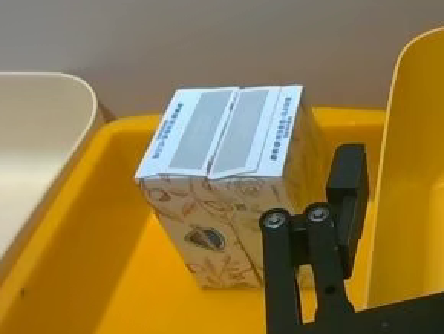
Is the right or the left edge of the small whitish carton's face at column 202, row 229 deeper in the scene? left
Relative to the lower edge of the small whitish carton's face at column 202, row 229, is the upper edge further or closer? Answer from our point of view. closer
